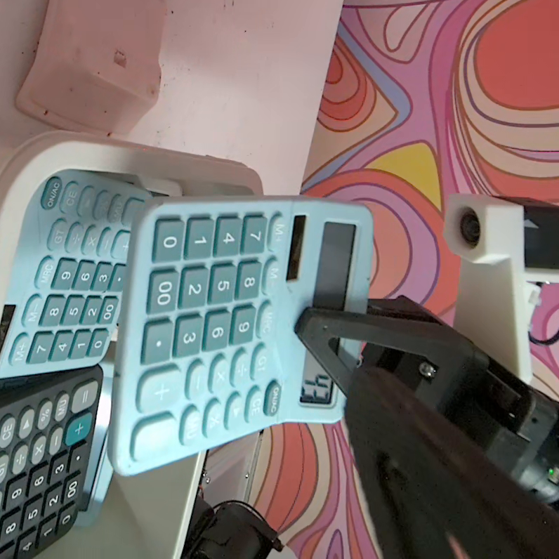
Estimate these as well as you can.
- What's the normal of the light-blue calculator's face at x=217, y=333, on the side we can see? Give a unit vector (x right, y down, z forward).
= [0.72, 0.32, -0.62]
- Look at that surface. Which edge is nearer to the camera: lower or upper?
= upper
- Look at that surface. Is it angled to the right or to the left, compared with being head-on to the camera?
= right
